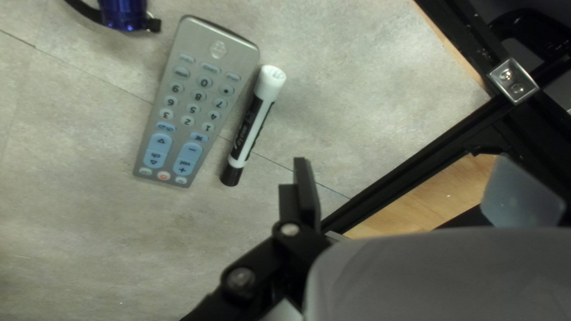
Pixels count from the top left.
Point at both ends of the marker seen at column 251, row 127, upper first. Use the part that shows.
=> column 276, row 67 and column 227, row 185
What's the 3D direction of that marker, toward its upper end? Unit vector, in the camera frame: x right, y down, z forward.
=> (0.37, -0.66, -0.66)
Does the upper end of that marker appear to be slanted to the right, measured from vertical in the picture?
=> yes
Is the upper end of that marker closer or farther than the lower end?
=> closer
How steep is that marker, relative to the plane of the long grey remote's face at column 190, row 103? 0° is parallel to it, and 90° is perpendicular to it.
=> 2°
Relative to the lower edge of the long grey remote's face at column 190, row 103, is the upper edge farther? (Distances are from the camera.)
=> no
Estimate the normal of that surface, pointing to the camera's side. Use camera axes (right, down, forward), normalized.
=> (0.05, 0.75, -0.66)
